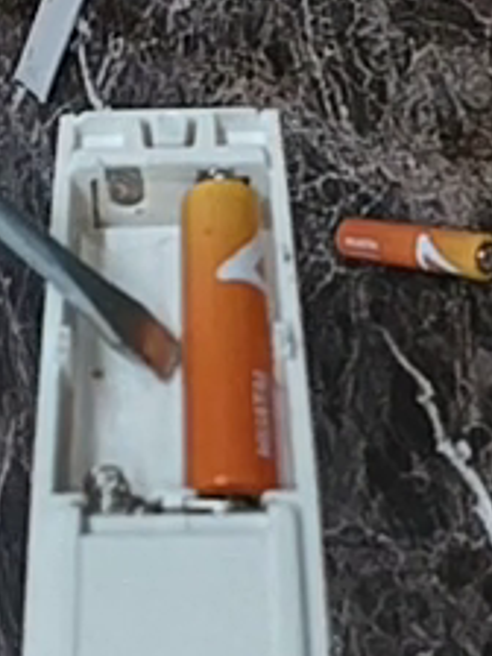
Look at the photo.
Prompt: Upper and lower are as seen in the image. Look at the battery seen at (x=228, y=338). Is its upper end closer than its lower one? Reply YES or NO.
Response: NO

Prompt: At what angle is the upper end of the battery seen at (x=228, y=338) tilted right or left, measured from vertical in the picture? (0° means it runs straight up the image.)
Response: 1 degree left

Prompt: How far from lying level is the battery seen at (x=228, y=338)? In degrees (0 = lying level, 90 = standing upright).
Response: 17 degrees

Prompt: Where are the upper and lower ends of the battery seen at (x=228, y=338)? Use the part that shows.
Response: (x=226, y=176) and (x=229, y=500)

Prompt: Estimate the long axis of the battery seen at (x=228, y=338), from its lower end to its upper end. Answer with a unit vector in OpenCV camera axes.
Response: x=-0.02, y=-0.82, z=0.57

